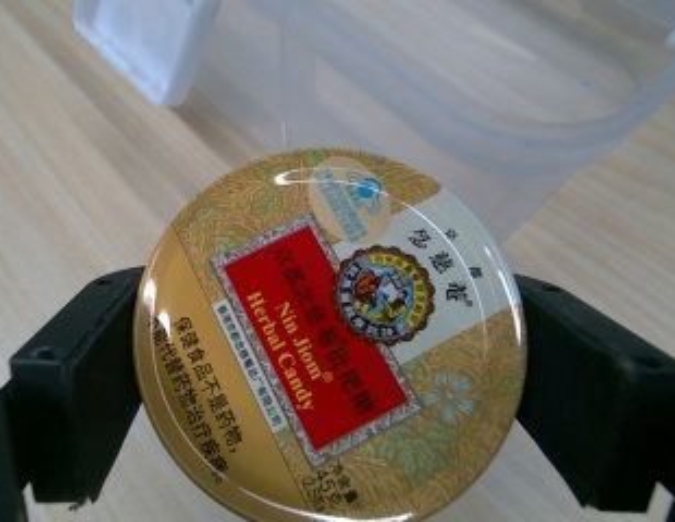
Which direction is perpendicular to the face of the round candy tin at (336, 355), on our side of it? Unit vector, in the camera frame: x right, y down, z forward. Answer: x=0.11, y=-0.28, z=-0.95
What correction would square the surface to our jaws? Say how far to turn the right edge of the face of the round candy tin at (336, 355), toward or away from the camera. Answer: Turn it 2° away from the camera
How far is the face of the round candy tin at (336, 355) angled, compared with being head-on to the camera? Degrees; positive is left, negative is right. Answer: -6
